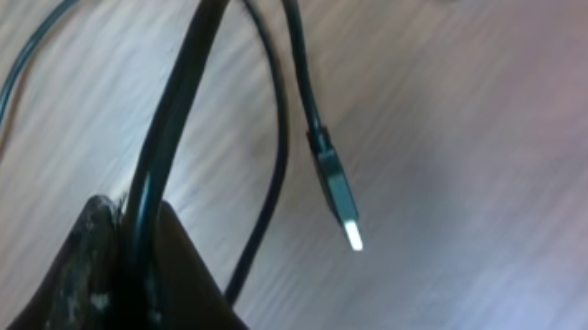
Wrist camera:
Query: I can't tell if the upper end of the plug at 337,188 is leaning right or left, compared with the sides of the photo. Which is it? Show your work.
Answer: Ends: upper 315,129; lower 360,251
Result: Left
